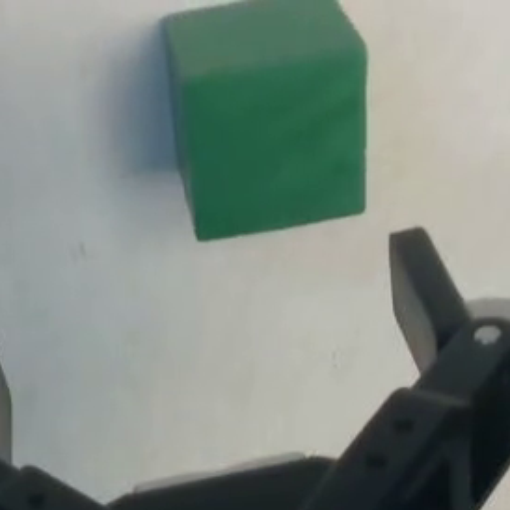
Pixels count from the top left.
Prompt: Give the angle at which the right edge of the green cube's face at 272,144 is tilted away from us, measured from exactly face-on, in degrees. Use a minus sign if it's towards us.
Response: 8

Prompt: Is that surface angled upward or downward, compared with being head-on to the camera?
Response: Down.

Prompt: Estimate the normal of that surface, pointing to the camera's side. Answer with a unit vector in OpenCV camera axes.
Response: [0.11, 0.47, -0.88]

